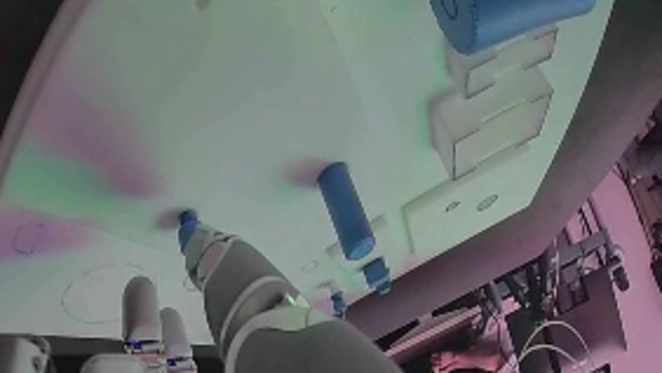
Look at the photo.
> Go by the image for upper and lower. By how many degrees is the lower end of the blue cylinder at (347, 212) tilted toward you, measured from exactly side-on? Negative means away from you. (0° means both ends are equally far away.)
30
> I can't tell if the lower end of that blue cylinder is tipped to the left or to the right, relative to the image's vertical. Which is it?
right
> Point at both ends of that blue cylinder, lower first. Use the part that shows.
(364, 257) and (329, 168)
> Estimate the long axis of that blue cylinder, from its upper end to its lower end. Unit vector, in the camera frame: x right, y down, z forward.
(0.36, 0.74, -0.57)
